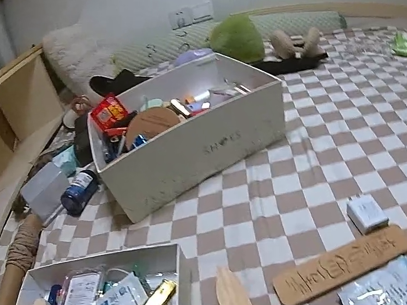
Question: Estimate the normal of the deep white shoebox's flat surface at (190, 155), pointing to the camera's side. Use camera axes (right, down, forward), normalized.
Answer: [0.40, 0.43, -0.81]

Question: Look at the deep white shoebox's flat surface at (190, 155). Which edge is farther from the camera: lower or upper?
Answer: the lower edge

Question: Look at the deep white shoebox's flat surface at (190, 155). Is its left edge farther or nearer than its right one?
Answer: nearer

